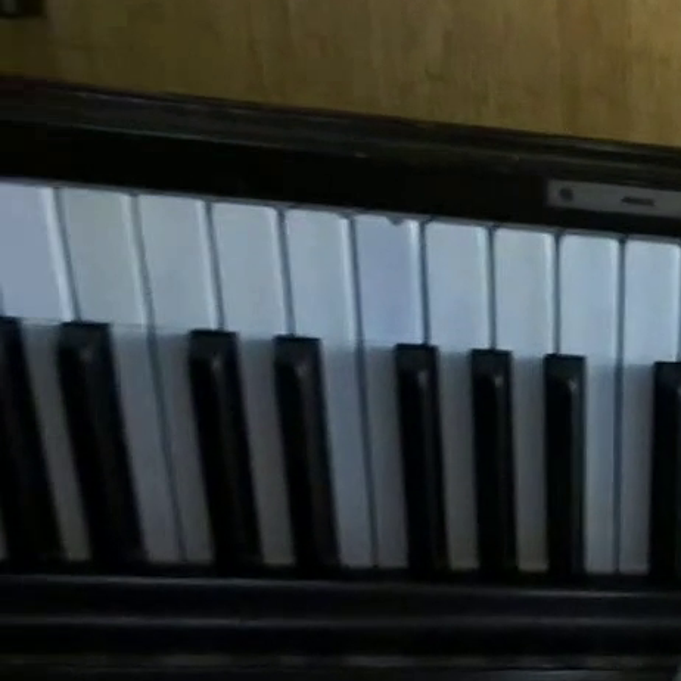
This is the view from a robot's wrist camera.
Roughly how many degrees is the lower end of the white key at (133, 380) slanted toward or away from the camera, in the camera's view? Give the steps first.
Ends: lower (171, 563); upper (93, 188)
Axis, upper to lower (right, down, forward): x=0.09, y=0.96, z=0.26
Result: Away by 17°.
